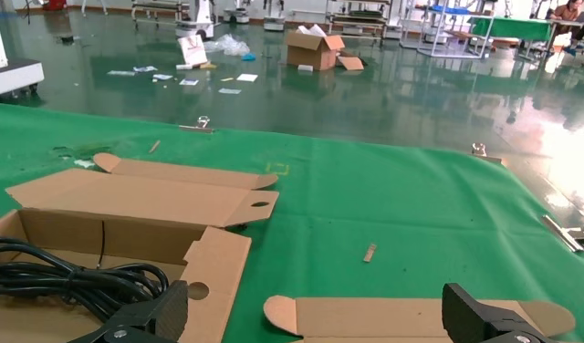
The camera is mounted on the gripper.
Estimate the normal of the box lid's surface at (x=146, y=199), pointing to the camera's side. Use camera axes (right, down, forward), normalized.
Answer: x=0.10, y=-0.97, z=-0.22
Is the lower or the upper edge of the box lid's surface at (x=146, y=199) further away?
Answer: The upper edge
